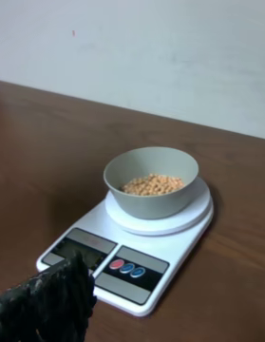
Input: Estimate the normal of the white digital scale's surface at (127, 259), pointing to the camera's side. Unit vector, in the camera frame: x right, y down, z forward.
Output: x=-0.18, y=-0.79, z=-0.59
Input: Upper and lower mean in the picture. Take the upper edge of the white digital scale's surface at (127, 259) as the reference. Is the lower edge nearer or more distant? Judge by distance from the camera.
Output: Nearer
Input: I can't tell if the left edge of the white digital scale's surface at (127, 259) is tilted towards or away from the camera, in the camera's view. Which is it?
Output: Away from the camera
